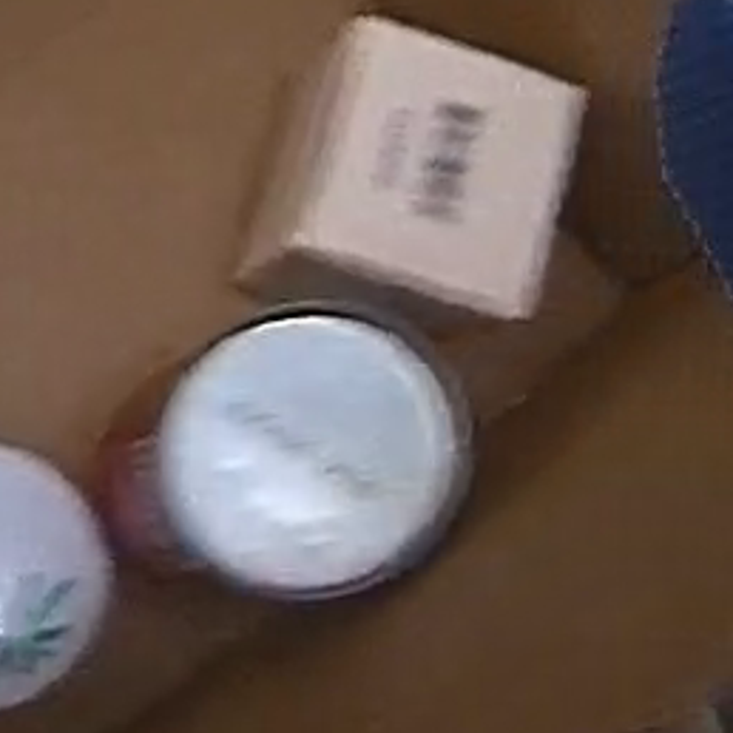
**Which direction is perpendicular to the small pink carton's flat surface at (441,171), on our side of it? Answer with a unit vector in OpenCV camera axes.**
[0.26, -0.18, -0.95]

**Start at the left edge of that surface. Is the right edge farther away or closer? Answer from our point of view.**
farther away

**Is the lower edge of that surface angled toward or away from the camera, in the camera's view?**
toward the camera

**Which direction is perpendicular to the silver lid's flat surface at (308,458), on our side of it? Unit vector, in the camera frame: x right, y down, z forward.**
[0.26, -0.19, -0.95]

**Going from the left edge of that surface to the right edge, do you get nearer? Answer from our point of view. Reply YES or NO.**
NO

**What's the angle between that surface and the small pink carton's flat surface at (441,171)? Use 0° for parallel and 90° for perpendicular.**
1 degree

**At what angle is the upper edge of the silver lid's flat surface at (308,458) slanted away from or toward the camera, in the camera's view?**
8 degrees away from the camera

